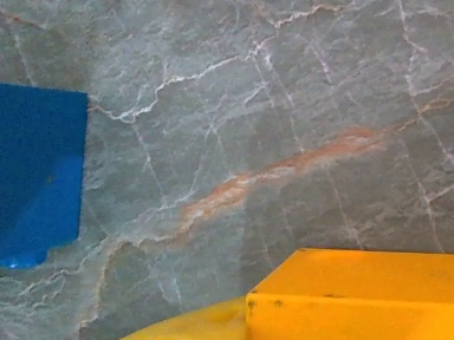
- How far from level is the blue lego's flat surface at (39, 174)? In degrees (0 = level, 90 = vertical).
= 88°
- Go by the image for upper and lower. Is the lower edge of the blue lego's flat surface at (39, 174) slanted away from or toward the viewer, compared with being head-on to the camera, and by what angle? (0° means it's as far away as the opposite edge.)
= away from the viewer by 9°
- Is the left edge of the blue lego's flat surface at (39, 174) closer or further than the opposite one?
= closer
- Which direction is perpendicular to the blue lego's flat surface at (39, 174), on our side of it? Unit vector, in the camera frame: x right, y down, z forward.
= [0.90, 0.10, -0.42]
